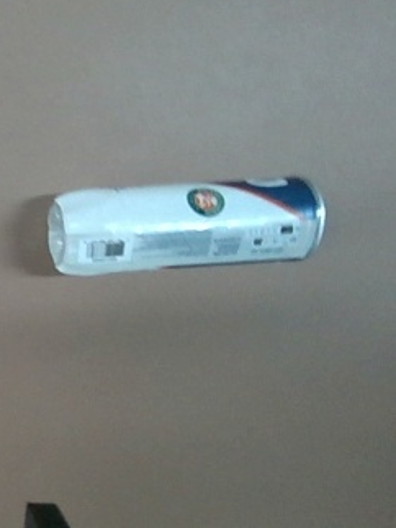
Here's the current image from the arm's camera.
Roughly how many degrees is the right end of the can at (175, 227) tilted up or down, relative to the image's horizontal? 4° up
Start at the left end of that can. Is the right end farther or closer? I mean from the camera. farther
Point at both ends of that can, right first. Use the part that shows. (325, 217) and (47, 236)
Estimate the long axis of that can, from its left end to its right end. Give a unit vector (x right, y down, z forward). x=0.91, y=-0.06, z=0.42
